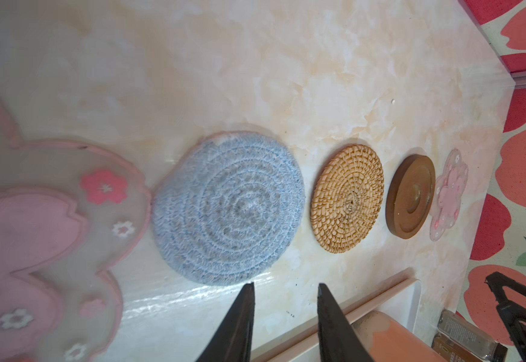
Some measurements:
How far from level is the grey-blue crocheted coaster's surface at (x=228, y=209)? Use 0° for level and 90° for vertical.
1°
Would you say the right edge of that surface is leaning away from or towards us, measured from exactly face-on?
away
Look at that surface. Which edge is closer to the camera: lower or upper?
upper
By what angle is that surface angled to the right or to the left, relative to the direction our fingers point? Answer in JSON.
{"direction": "right", "degrees": 34}
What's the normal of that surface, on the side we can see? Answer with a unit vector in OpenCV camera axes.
[0.44, 0.18, -0.88]
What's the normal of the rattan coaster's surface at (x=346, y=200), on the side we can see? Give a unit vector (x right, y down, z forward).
[0.45, 0.22, -0.86]
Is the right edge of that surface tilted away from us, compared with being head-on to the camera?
yes
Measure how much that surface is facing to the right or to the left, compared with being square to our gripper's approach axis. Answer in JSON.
{"direction": "right", "degrees": 34}
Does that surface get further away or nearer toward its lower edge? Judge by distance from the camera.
further away
